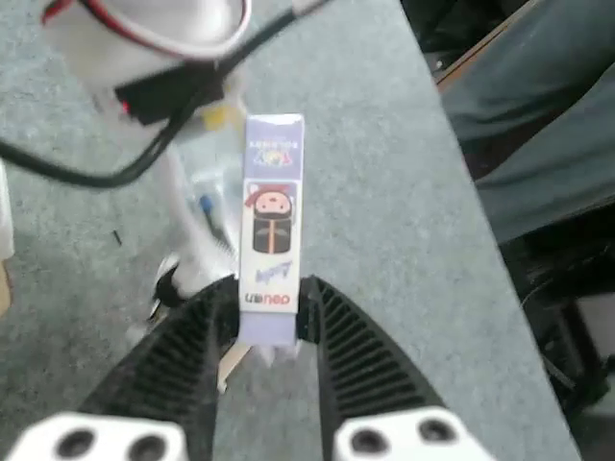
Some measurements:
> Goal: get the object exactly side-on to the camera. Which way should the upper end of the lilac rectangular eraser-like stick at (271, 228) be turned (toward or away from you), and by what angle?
Turn it away from me by 2°
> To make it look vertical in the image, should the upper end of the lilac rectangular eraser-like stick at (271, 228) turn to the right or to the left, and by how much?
Turn it left by 2°
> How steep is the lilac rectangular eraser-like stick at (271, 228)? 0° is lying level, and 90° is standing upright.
21°
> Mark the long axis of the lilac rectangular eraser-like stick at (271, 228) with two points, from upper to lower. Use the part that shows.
(274, 113) and (266, 345)
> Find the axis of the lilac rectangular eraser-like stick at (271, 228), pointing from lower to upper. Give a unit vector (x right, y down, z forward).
x=0.04, y=-1.00, z=-0.04
